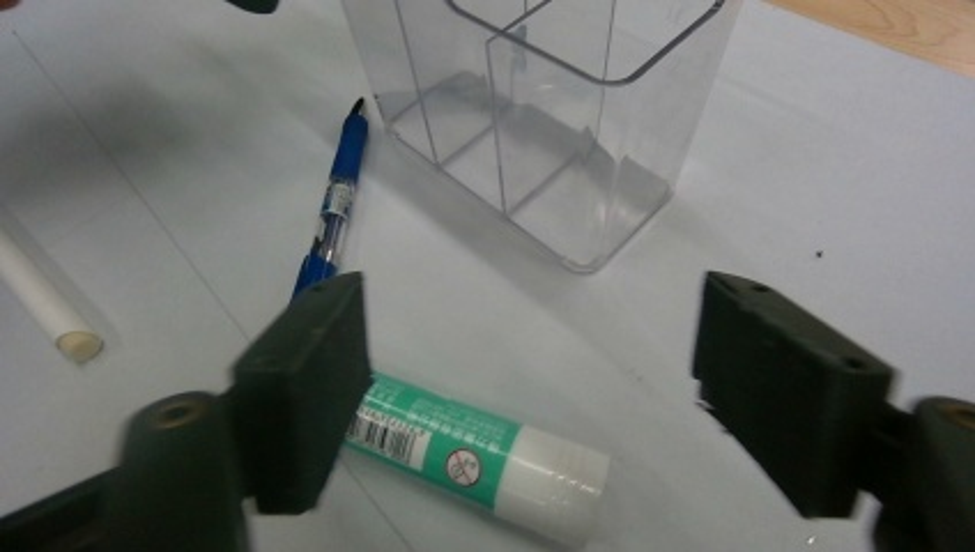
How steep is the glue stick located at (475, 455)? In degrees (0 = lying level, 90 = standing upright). 2 degrees
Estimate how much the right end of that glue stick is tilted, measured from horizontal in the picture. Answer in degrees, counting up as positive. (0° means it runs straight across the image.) -23
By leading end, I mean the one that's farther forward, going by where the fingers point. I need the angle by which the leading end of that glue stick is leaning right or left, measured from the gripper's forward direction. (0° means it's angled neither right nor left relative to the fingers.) left by 71 degrees
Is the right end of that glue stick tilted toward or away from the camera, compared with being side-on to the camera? toward
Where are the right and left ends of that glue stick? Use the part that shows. (599, 506) and (358, 406)
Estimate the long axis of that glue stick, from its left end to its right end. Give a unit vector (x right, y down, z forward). [0.92, 0.30, -0.23]
